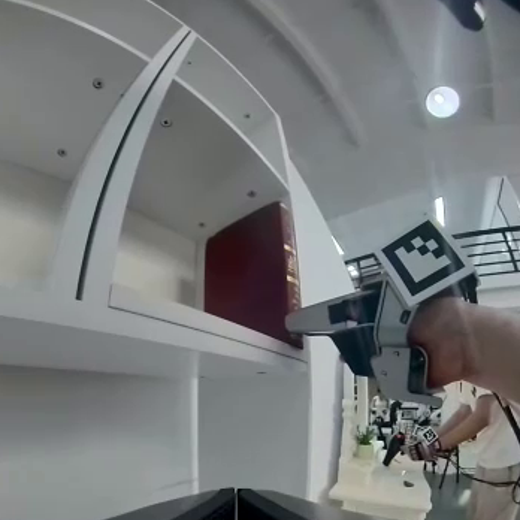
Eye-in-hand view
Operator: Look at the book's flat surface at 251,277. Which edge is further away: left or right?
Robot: left
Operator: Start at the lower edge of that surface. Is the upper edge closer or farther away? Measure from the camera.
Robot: farther away
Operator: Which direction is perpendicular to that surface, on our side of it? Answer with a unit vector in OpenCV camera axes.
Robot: [-0.53, -0.43, -0.73]
